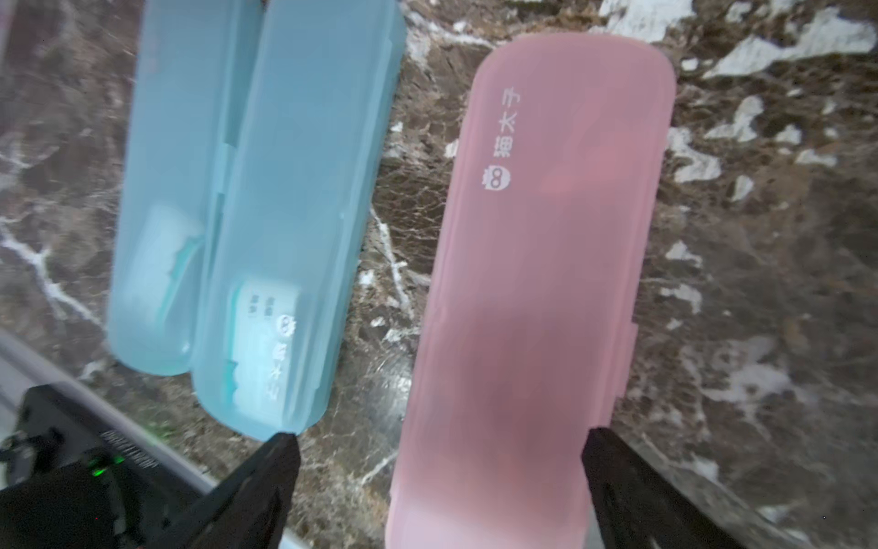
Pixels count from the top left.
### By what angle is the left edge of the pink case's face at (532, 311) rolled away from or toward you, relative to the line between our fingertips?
Away from me by 15 deg

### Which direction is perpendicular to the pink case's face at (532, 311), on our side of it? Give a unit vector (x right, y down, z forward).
(-0.26, -0.05, -0.96)

